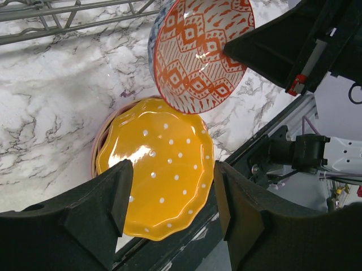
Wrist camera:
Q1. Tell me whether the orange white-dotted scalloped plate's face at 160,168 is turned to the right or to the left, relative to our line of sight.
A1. right

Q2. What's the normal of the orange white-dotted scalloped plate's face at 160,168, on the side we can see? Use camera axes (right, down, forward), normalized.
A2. (0.64, 0.00, -0.77)

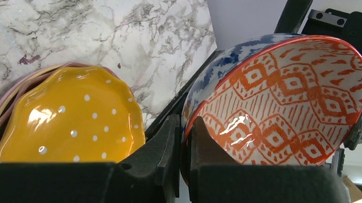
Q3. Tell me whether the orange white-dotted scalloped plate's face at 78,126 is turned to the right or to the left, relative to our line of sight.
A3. right

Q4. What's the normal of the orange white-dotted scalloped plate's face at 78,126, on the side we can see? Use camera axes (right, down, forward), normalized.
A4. (0.88, -0.02, -0.48)

